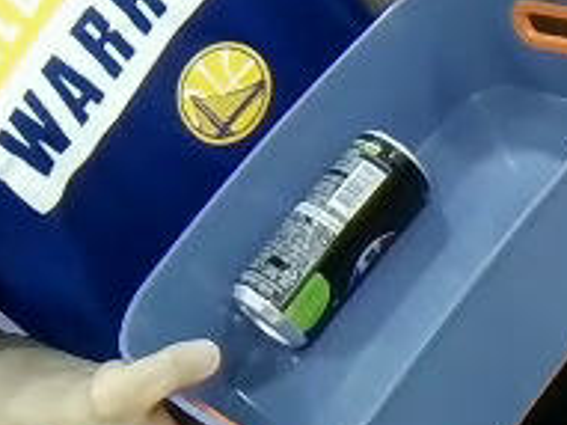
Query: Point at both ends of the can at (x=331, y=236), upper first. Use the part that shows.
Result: (x=408, y=149) and (x=257, y=326)
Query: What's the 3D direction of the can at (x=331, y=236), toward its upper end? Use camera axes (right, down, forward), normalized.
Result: [0.63, -0.73, 0.25]
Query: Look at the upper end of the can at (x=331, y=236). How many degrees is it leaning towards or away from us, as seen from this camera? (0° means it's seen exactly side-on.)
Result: away from us by 15°
